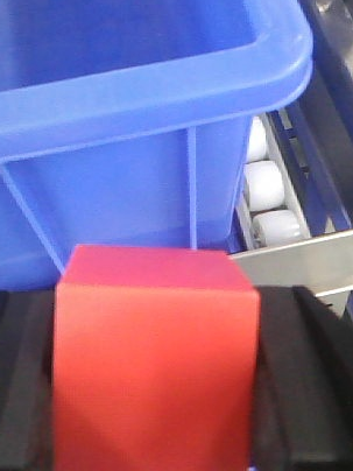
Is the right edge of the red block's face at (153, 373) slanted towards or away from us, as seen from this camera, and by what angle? 7 degrees away
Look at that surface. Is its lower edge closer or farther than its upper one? Farther
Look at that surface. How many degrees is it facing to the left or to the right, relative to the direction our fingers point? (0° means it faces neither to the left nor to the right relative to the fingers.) 5 degrees right
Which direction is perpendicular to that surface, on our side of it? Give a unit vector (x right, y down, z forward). [0.14, 0.25, -0.96]
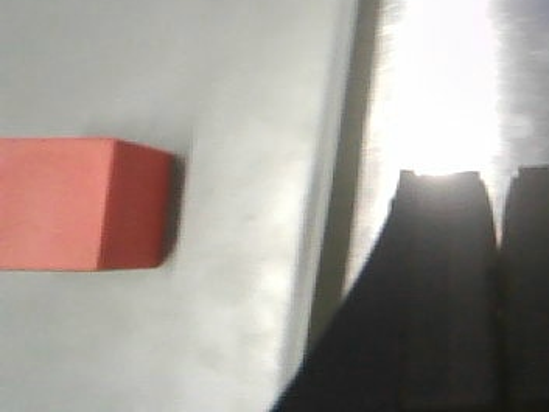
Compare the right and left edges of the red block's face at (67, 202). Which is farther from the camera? Left
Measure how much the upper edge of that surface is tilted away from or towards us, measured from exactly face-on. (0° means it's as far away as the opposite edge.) 3 degrees away
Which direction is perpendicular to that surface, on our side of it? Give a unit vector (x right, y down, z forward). [-0.09, -0.04, -1.00]
